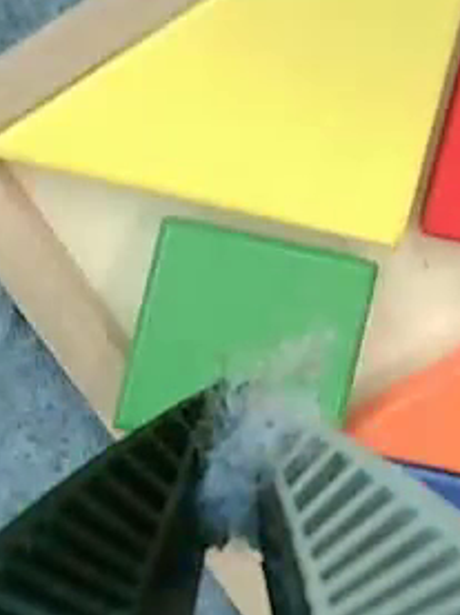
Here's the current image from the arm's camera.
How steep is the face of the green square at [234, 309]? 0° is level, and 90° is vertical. 2 deg
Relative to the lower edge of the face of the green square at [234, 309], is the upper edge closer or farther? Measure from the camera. closer
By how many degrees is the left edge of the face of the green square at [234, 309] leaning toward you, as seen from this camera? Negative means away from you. -6
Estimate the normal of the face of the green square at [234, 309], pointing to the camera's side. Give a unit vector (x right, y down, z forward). x=-0.10, y=0.24, z=-0.96
